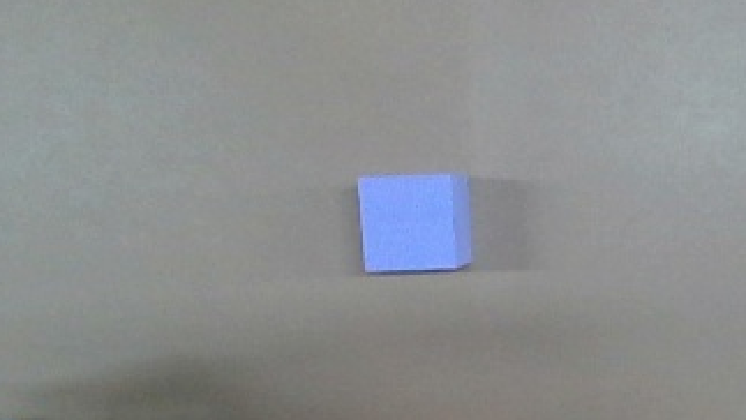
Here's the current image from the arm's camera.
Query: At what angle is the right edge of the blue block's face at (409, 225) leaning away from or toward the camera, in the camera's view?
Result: Toward the camera by 12 deg
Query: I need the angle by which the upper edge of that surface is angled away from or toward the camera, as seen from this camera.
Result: Toward the camera by 2 deg
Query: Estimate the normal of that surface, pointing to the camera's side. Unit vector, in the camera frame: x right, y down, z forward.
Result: x=-0.24, y=0.02, z=-0.97
